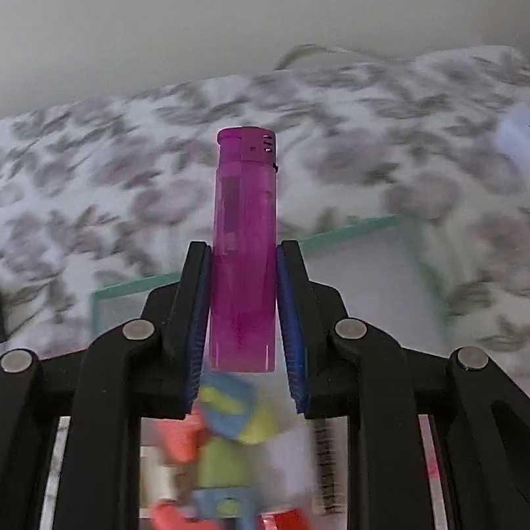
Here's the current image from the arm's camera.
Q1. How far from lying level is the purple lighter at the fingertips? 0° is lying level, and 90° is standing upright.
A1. 16 deg

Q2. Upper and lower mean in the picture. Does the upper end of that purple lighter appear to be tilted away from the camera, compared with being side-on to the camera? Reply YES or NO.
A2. YES

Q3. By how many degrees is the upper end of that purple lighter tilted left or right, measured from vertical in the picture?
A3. 1 deg right

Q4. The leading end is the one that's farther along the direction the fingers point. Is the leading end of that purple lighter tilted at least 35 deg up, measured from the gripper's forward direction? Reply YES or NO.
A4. YES

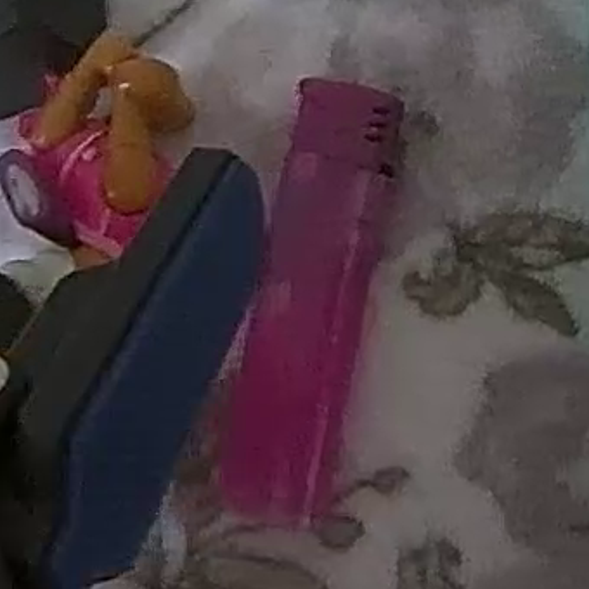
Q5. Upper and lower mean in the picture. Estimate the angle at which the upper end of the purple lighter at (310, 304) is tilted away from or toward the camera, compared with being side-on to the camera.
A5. 3 deg toward

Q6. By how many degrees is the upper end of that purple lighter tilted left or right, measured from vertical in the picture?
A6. 13 deg right

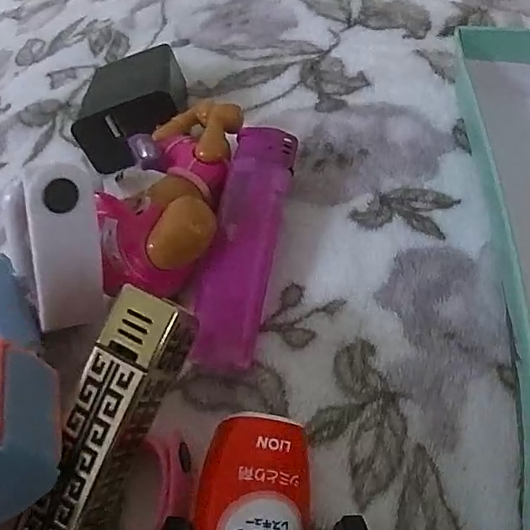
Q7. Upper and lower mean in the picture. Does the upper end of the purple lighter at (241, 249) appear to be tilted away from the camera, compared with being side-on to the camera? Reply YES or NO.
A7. YES

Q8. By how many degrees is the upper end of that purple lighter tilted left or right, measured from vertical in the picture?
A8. 12 deg right

